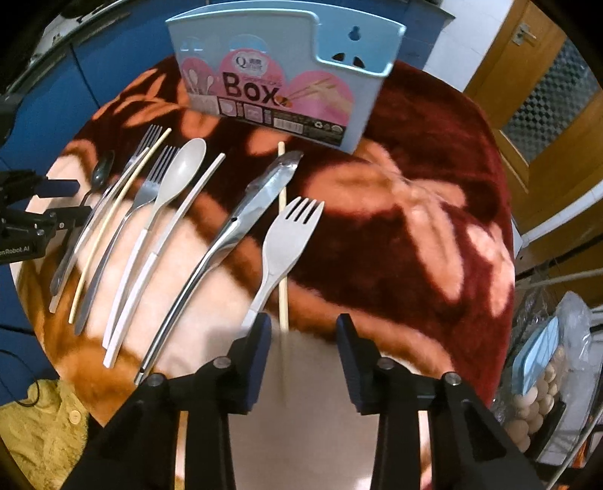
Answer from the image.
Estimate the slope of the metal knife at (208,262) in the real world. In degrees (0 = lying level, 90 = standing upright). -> 2 degrees.
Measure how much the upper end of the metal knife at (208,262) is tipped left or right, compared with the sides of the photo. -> Right by 35 degrees.
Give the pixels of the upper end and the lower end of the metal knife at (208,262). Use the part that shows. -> (299,150) and (135,384)
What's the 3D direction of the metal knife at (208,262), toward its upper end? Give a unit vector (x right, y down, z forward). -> (0.53, -0.79, 0.33)
